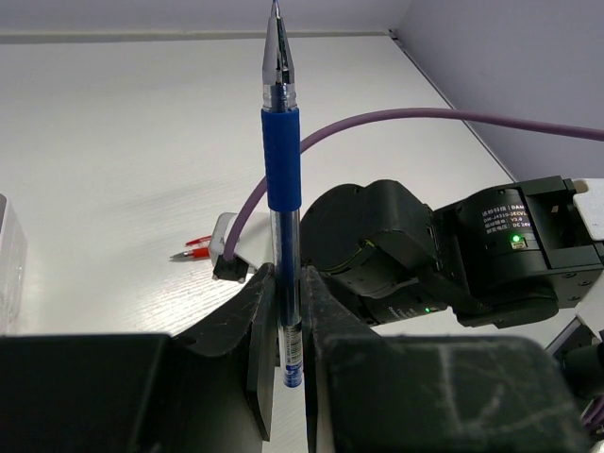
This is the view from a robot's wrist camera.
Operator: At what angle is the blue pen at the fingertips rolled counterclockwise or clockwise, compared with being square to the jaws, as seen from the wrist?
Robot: 0 degrees
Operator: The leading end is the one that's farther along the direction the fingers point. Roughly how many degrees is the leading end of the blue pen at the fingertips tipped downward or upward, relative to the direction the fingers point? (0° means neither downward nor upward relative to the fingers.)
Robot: 72 degrees upward
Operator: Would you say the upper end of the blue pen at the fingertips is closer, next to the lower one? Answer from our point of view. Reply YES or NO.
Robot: YES
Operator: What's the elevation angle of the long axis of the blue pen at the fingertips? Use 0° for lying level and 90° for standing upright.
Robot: 58 degrees
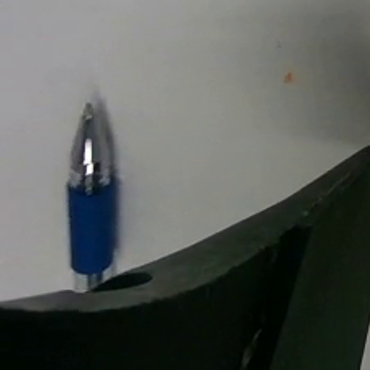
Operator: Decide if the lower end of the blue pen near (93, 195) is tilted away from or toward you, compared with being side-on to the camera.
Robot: away from me
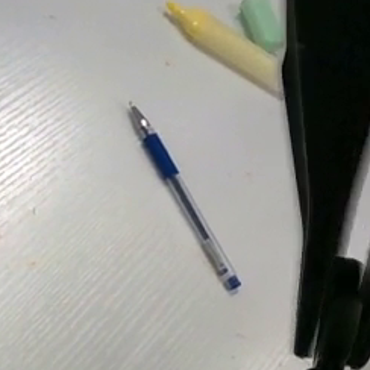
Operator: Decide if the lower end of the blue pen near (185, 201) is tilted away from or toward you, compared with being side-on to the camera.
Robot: toward me
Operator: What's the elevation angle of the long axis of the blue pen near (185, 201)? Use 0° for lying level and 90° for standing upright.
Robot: 2 degrees
